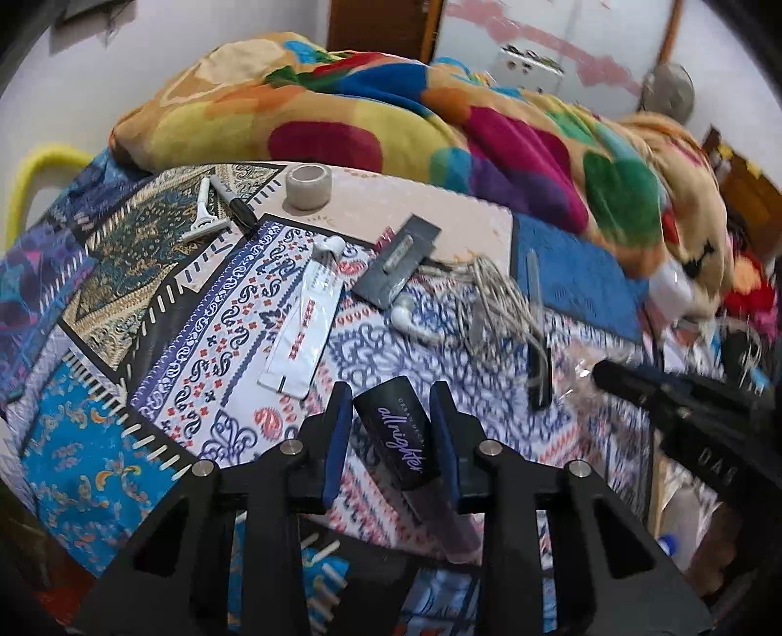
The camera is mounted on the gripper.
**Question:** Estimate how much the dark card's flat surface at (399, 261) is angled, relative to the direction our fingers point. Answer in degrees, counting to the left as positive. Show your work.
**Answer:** Normal (right, down, forward): [0.10, -0.34, -0.93]
Fingers: [-0.01, -0.27, 0.96]
Result: -6

